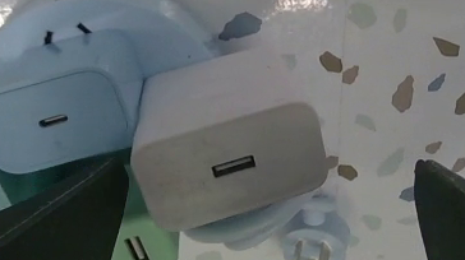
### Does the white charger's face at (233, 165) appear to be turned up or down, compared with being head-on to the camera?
Down

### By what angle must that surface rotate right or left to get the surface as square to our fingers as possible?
Turn it 13 degrees left

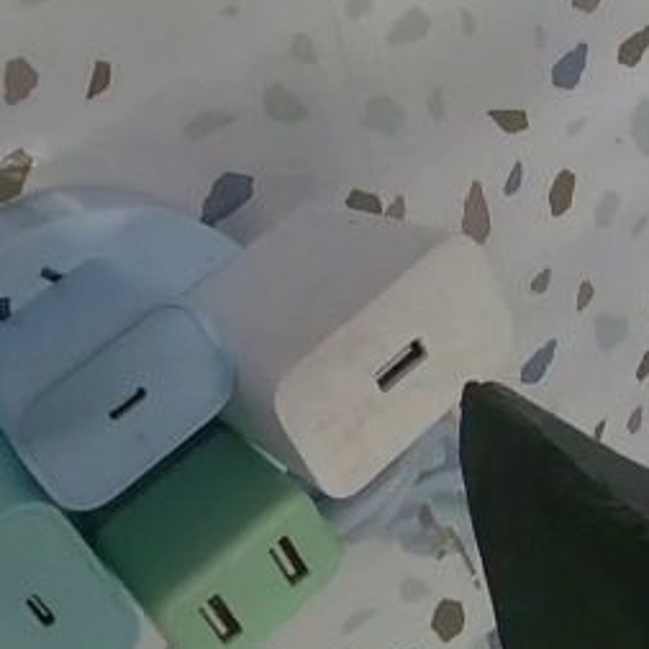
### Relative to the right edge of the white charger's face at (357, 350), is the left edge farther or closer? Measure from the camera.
Closer

